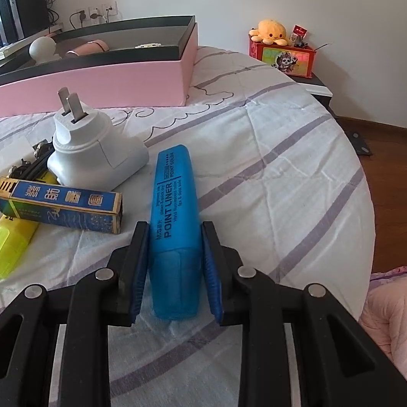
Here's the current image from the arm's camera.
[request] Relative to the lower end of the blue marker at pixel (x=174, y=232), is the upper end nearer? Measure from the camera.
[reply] No.
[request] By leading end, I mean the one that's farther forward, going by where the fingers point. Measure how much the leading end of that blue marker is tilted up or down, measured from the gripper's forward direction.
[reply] Up by 27 degrees.
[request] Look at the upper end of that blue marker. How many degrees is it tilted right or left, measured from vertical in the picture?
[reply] Left by 1 degree.
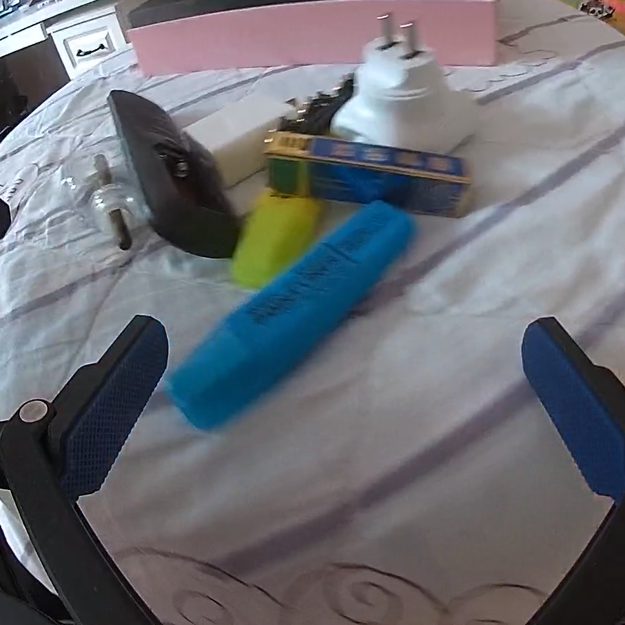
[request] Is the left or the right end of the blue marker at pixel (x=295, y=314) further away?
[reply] Right.
